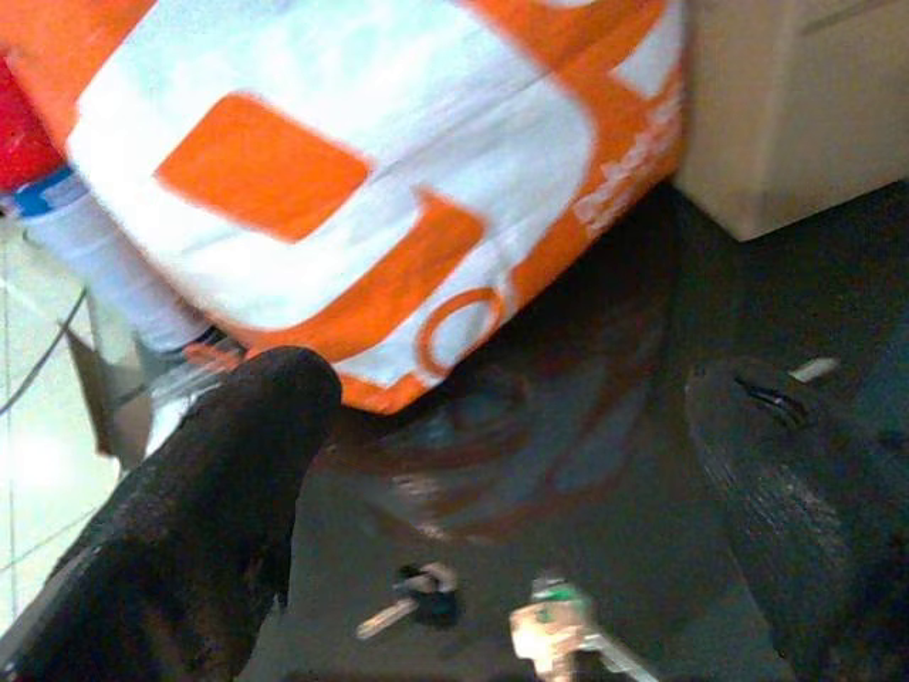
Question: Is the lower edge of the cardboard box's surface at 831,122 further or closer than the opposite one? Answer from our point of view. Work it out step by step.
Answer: Normal (right, down, forward): [0.22, 0.74, -0.64]
Result: Further.

